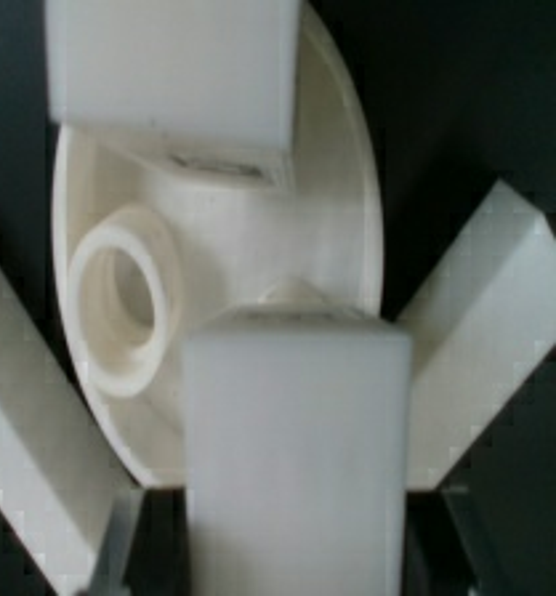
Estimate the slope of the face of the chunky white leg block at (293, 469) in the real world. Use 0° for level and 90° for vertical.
10°.
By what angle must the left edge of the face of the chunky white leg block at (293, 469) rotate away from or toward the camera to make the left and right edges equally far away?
Turn it away from the camera by 4°.
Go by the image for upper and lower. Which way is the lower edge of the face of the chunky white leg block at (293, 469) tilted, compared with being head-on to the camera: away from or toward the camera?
Away from the camera.
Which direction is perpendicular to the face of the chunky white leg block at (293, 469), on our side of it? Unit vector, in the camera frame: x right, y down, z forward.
[0.02, 0.22, -0.98]
